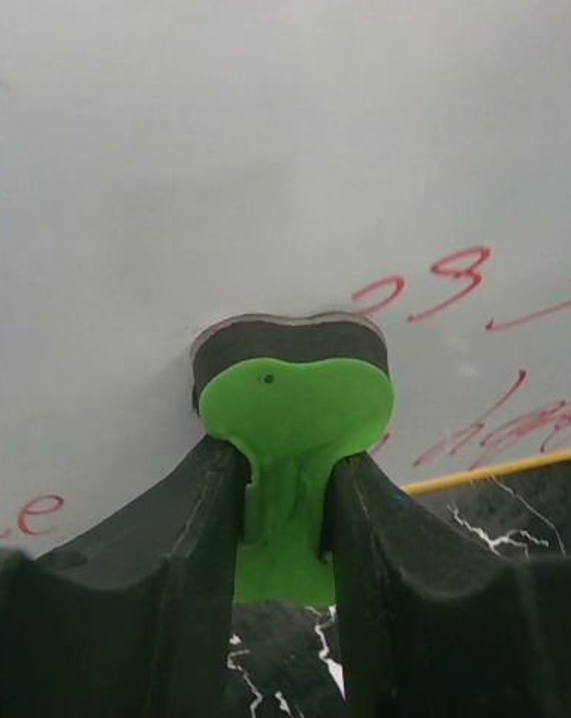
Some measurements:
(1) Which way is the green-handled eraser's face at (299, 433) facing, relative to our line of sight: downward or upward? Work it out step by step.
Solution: Normal (right, down, forward): (0.01, 0.45, -0.89)
Result: Down
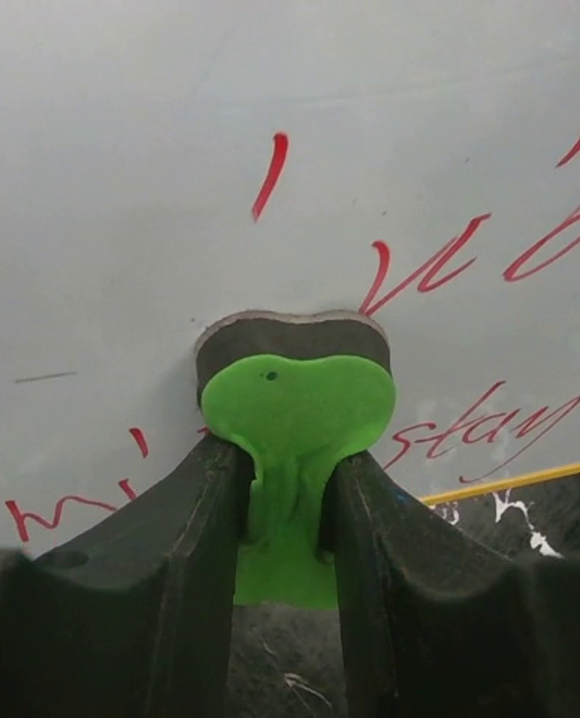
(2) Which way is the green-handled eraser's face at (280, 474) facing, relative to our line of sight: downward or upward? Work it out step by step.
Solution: Normal (right, down, forward): (0.04, 0.54, -0.84)
Result: Down
